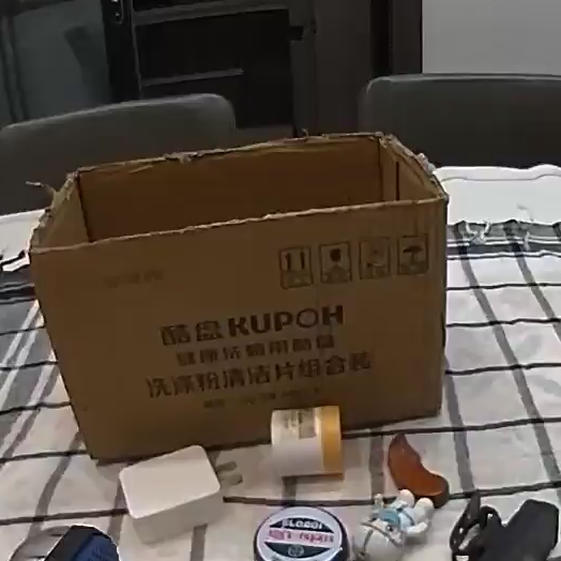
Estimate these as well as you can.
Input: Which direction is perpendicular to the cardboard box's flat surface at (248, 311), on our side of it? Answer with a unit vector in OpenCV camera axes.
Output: (0.07, 0.46, -0.88)
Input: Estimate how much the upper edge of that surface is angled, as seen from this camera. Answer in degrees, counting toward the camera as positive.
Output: 30
